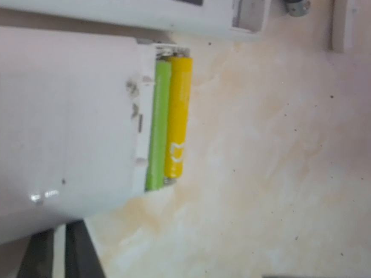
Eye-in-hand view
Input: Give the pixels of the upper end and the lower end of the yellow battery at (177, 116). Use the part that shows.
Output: (182, 57) and (173, 178)
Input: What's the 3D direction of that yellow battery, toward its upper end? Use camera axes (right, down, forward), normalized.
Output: x=0.11, y=-0.97, z=-0.20
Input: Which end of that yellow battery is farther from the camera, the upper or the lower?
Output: Lower
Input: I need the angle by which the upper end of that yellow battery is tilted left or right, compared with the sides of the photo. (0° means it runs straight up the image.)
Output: 4 deg right
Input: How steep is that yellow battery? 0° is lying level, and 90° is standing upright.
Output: 4 deg
